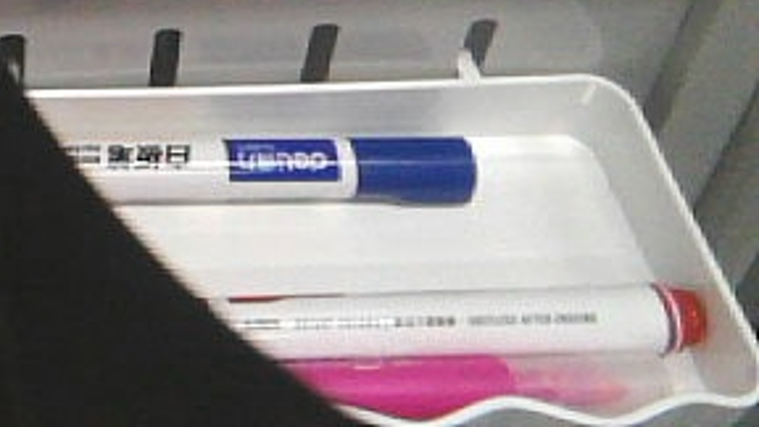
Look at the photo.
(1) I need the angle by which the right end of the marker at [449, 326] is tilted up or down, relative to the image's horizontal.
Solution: up by 2 degrees
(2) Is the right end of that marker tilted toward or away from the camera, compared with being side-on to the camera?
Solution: away from the camera
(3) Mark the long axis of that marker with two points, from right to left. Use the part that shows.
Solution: [706, 317] and [217, 331]
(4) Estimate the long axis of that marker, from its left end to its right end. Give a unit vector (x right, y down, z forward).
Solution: (0.95, -0.08, 0.30)
